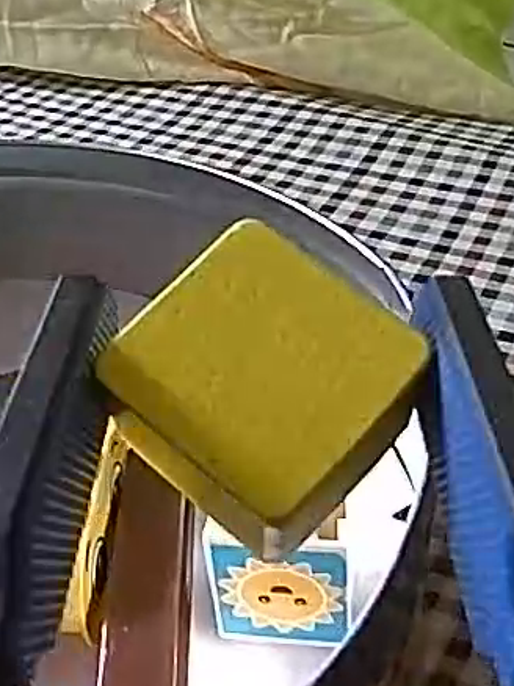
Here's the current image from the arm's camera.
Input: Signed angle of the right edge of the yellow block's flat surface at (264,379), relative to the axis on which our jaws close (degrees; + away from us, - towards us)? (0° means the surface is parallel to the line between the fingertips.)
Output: -1
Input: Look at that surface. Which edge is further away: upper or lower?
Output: Upper.
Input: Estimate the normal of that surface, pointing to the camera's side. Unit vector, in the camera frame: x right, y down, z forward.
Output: x=-0.02, y=-0.36, z=-0.93
